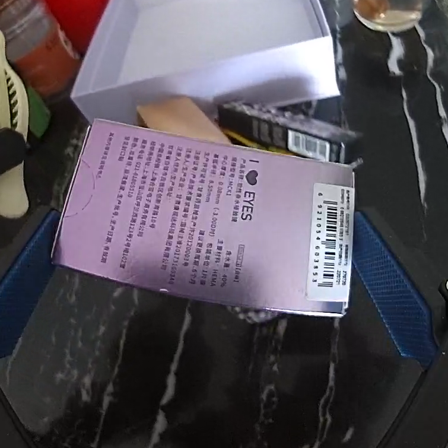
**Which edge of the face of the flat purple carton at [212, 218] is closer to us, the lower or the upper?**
Lower

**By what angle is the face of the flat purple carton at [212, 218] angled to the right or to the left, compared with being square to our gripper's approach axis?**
0 deg

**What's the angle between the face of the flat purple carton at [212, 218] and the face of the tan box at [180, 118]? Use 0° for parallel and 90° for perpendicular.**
28 deg

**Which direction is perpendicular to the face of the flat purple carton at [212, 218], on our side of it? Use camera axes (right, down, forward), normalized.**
[0.05, -0.17, -0.98]

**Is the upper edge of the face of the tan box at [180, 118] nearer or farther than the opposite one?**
Farther

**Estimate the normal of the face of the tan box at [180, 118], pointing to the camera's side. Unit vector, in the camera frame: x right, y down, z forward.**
[0.06, -0.61, -0.79]

